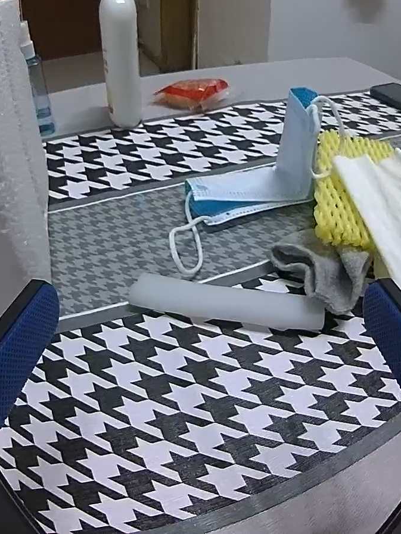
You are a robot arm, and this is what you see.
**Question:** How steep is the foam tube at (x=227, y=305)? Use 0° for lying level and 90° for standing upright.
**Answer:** 1 degree

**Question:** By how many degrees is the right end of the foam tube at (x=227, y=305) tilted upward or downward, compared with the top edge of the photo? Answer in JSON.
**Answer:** {"direction": "down", "degrees": 8}

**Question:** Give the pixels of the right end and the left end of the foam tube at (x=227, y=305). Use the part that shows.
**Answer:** (x=324, y=316) and (x=130, y=287)

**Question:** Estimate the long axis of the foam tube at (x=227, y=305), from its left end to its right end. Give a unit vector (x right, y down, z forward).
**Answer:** (0.98, 0.15, -0.15)

